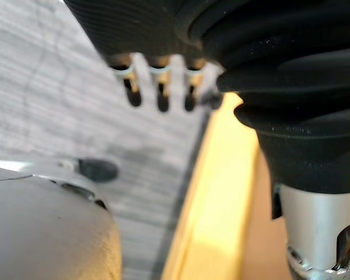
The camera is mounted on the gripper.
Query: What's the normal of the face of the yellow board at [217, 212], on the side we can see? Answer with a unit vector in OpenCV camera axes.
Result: [0.34, -0.17, -0.92]
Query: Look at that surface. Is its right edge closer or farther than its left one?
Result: Farther
